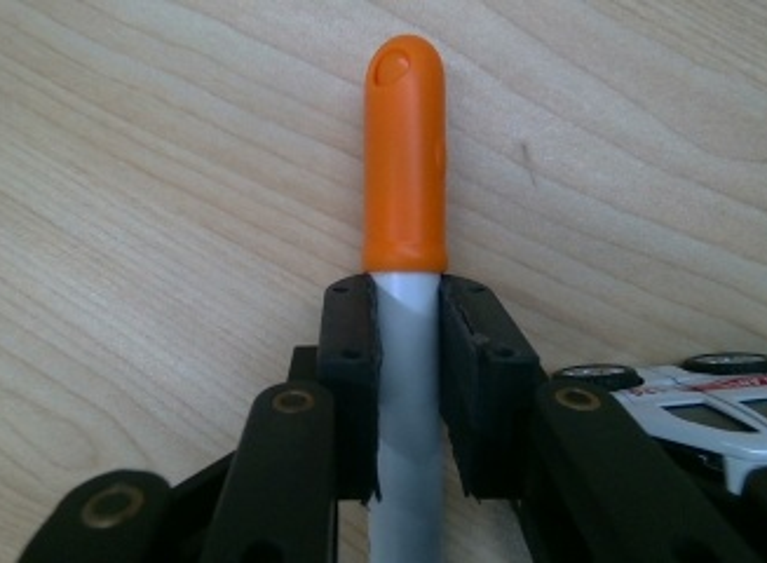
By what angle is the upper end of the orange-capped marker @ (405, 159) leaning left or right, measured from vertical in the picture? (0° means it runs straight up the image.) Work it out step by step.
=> Ends: upper (407, 36); lower (403, 271)
Result: 1° right
